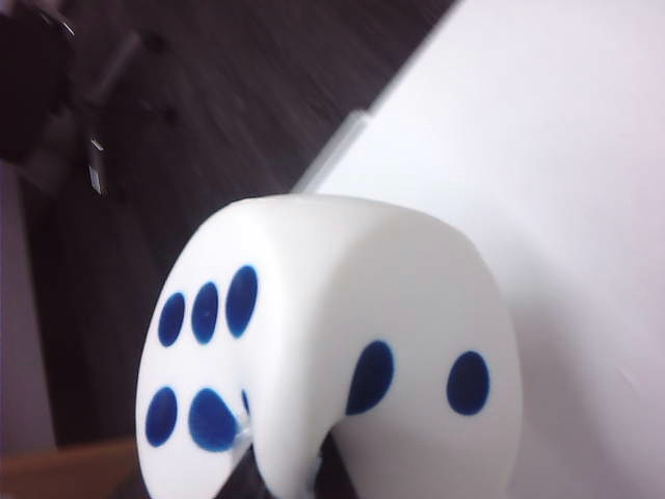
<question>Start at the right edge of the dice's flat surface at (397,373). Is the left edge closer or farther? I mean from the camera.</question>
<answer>closer</answer>
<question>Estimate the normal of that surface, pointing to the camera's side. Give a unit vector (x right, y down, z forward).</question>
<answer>(0.64, -0.13, -0.75)</answer>
